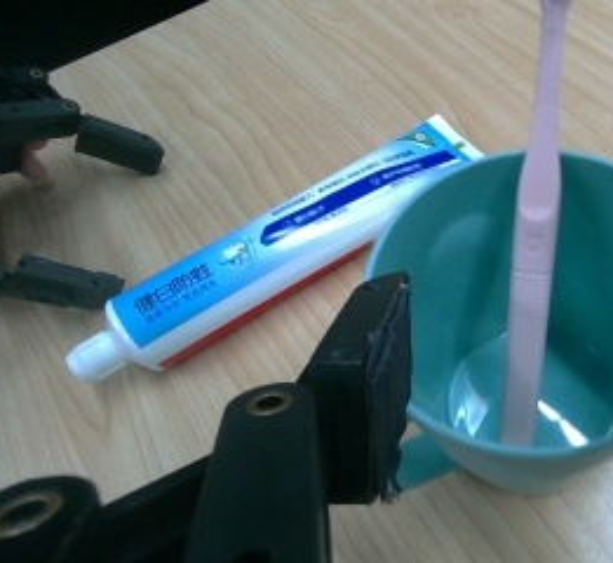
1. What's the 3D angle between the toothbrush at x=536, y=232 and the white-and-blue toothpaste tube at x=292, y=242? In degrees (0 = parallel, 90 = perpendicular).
60 deg
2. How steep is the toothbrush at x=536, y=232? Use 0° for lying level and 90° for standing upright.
46 deg
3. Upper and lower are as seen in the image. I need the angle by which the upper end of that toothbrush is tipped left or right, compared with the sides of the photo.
Right by 5 deg
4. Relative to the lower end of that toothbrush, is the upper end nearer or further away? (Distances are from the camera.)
Nearer
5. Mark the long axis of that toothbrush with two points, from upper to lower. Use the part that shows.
x=555, y=0 and x=518, y=445
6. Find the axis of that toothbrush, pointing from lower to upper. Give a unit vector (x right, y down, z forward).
x=-0.04, y=-0.96, z=-0.27
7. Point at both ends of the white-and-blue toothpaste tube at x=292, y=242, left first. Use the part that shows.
x=82, y=381 and x=465, y=128
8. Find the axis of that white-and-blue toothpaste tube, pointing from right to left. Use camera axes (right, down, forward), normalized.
x=-0.80, y=0.59, z=-0.12
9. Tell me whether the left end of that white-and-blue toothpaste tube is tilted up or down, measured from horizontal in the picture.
Down
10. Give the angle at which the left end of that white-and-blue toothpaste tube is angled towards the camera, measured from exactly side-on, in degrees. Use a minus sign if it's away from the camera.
9
